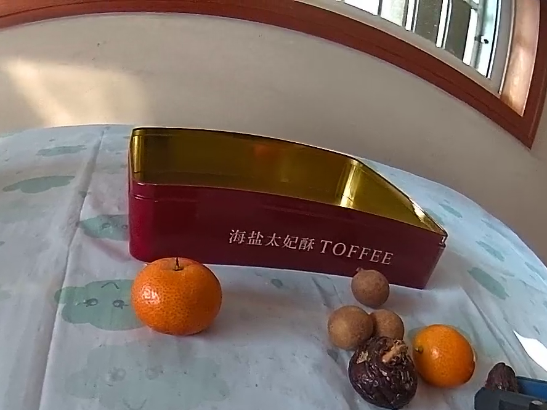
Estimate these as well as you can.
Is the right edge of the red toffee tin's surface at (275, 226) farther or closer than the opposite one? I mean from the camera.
Farther
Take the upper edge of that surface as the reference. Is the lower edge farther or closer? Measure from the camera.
Farther
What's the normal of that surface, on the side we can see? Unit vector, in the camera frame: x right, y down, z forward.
x=0.29, y=0.37, z=-0.88
